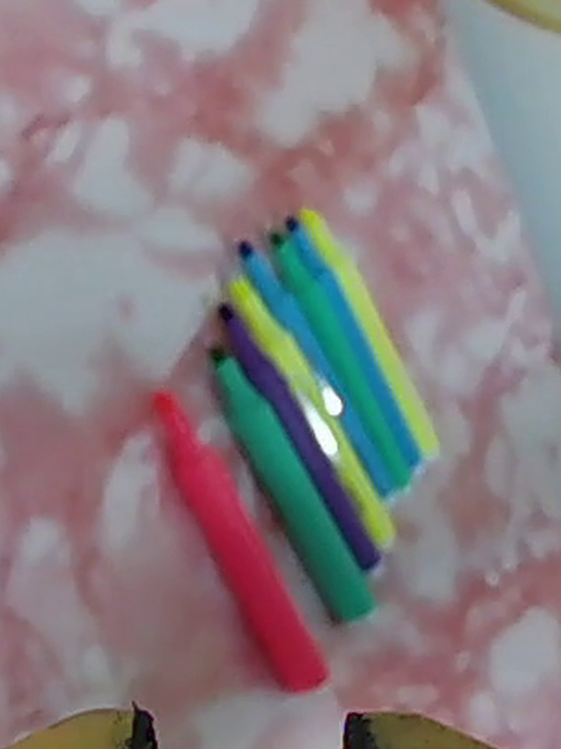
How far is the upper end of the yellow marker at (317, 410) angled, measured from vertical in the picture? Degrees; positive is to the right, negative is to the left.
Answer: -30
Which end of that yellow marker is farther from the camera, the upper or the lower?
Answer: lower
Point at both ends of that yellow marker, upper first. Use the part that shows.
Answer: (239, 276) and (395, 543)
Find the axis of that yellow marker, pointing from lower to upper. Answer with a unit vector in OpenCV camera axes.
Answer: x=-0.49, y=-0.84, z=-0.25
